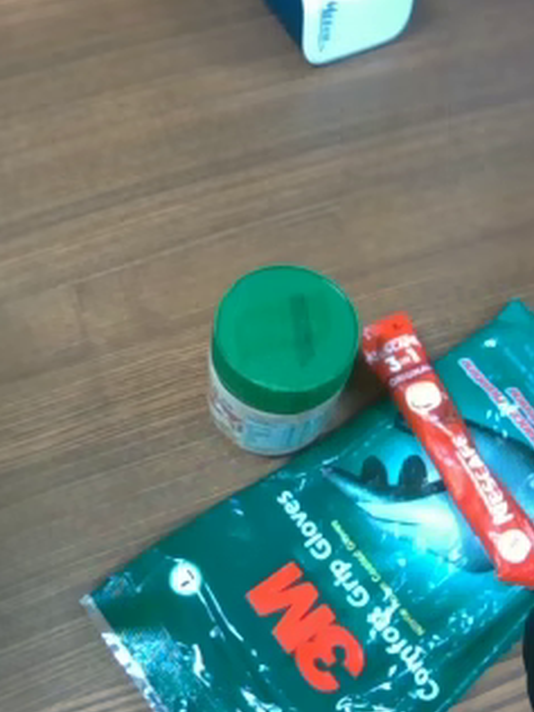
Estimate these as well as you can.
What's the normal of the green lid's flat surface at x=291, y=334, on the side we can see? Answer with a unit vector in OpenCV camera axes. [0.07, -0.44, -0.89]
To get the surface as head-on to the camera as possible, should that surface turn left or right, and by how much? turn it 7 degrees left
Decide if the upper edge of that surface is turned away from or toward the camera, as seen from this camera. away
